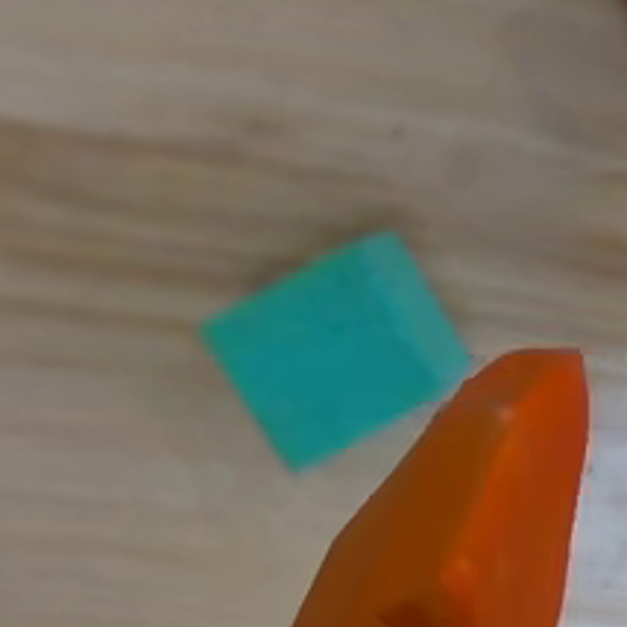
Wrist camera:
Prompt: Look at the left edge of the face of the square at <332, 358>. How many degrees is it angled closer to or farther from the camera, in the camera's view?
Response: farther by 15 degrees

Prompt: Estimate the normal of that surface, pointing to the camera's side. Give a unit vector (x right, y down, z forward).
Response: [-0.27, 0.10, -0.96]

